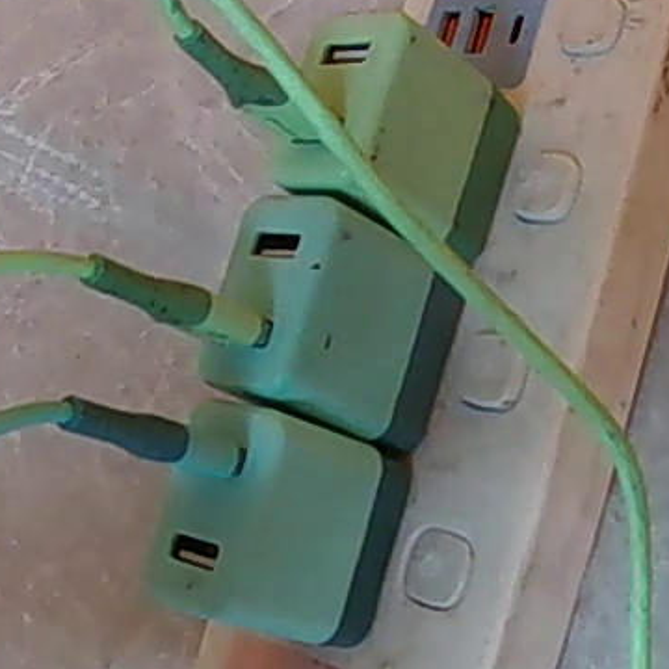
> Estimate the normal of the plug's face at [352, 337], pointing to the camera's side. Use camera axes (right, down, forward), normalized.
[0.69, 0.05, -0.72]
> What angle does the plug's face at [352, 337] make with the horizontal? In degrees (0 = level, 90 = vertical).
86°
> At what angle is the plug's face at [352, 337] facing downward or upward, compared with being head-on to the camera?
downward by 4°
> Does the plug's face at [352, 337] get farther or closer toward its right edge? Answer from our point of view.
farther
